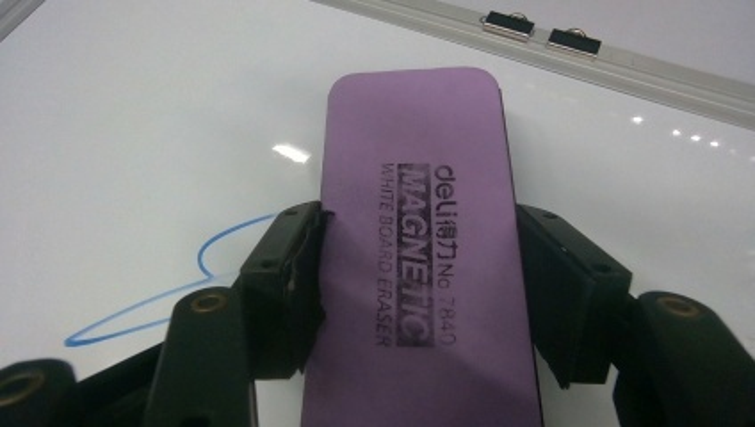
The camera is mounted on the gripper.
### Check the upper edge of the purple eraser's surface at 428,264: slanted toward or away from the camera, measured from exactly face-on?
away from the camera

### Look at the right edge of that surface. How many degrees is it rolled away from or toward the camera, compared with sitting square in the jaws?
toward the camera by 6°

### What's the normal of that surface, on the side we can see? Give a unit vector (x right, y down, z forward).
(-0.10, -0.32, -0.94)

